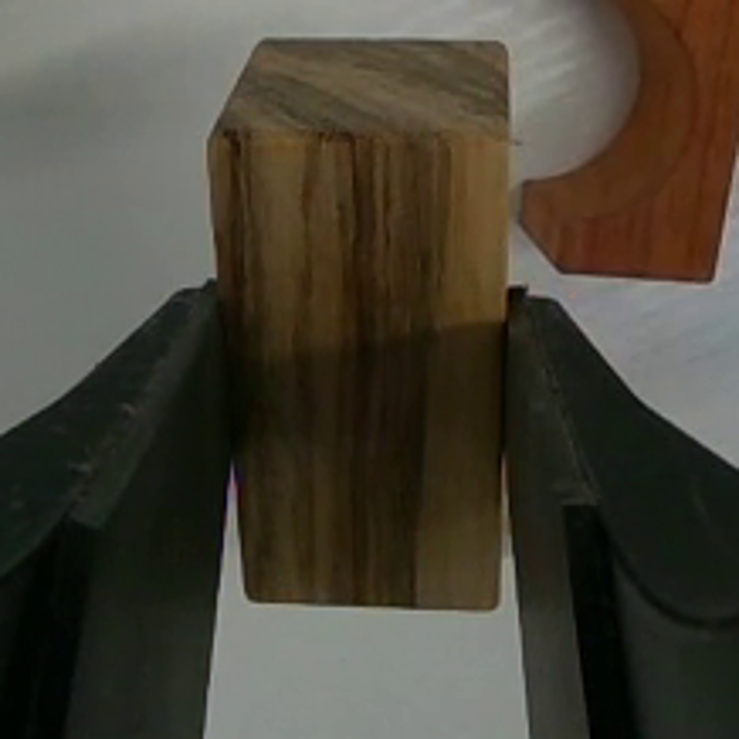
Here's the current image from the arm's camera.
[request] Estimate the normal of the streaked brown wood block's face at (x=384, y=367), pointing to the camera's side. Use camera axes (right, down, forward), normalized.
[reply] x=-0.08, y=0.53, z=-0.84
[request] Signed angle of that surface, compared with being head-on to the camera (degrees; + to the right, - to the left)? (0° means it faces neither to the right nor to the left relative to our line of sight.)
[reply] -4
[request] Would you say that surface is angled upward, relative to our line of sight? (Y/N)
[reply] N
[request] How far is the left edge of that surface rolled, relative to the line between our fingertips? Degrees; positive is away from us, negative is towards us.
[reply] 2
